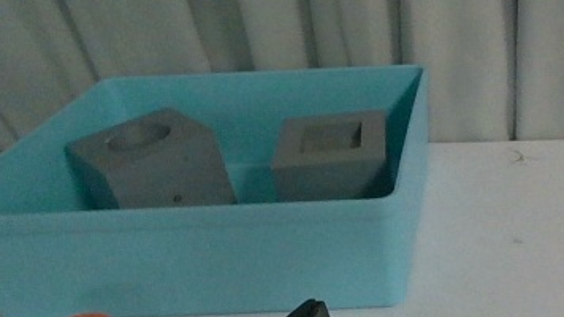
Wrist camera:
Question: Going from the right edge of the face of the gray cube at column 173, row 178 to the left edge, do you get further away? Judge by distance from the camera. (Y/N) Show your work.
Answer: Normal (right, down, forward): x=0.52, y=0.30, z=-0.80
Result: N

